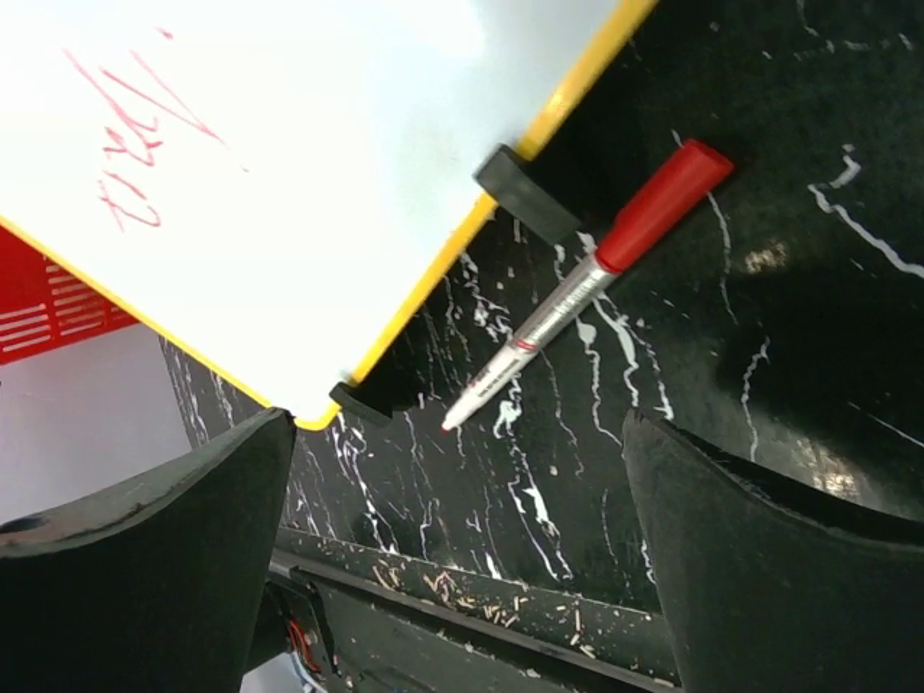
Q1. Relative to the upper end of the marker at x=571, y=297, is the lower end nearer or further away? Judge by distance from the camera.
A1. Further away

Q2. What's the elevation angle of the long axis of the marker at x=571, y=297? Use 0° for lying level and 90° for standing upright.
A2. 0°

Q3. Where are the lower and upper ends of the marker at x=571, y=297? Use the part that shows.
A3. x=442, y=427 and x=716, y=149

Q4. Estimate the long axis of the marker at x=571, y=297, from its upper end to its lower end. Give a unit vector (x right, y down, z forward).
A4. [-0.43, 0.52, 0.74]

